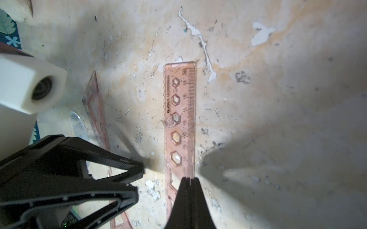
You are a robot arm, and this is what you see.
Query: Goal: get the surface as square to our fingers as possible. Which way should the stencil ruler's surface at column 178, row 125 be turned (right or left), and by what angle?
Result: Turn it right by 32 degrees.
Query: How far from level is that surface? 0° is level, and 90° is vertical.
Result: 0 degrees.
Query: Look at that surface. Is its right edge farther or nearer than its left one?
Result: Nearer.
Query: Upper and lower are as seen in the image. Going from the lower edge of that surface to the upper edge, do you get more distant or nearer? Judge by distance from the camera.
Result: Nearer.
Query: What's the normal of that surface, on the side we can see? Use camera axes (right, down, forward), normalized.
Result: (-0.56, 0.16, -0.82)
